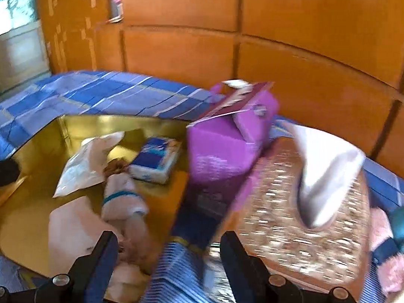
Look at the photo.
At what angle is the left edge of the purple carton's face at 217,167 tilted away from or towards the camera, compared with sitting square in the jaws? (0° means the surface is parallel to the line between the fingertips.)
33° away.
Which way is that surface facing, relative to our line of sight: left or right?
Left.
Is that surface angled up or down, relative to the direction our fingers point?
Down.
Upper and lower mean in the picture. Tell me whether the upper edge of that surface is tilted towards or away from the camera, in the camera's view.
Towards.
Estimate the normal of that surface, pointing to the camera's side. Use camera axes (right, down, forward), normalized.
(-0.44, 0.50, -0.75)
